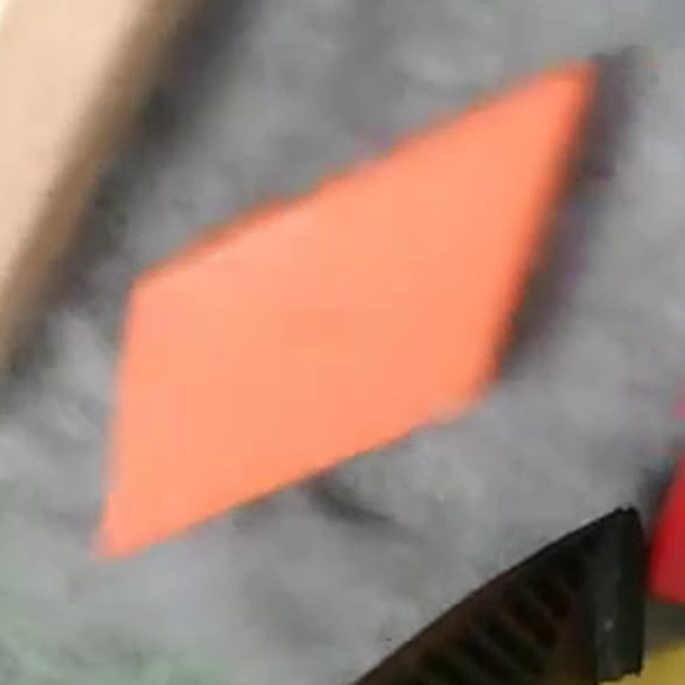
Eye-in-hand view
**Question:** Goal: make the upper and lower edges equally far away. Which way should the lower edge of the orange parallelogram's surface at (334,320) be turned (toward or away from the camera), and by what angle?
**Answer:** turn it toward the camera by 24°

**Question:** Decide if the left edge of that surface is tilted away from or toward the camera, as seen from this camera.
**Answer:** away from the camera

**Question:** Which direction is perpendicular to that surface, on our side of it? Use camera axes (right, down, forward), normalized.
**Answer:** [-0.35, 0.41, -0.85]

